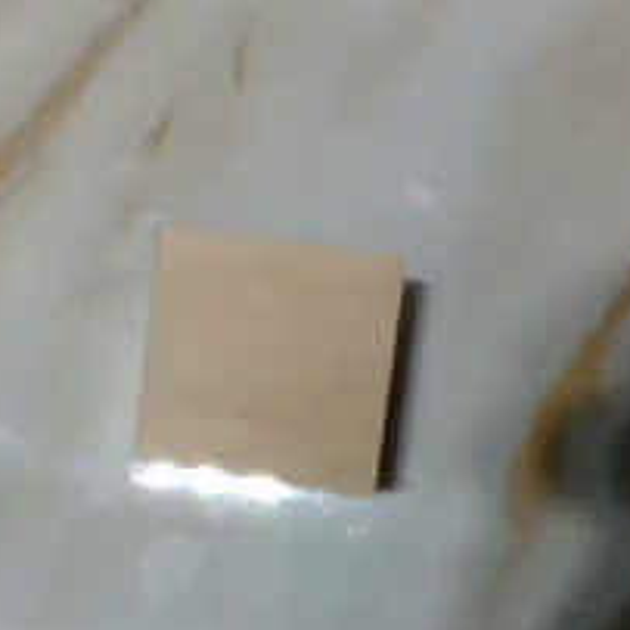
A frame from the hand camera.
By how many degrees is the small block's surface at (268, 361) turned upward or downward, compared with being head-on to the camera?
3° up
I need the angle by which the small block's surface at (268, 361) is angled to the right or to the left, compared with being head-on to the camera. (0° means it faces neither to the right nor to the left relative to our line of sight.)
4° left
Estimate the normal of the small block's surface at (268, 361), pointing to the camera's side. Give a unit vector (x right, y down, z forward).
x=-0.04, y=-0.09, z=-1.00
